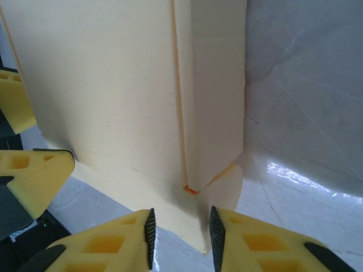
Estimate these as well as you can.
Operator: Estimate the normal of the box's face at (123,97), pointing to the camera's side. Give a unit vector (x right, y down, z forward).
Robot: [-0.61, 0.37, -0.70]
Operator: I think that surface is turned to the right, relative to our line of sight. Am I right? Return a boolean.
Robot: False
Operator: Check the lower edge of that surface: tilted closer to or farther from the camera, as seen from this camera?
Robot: Farther
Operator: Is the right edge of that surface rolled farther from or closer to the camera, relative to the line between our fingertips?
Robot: Closer
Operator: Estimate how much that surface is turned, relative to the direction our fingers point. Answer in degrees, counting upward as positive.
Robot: -2
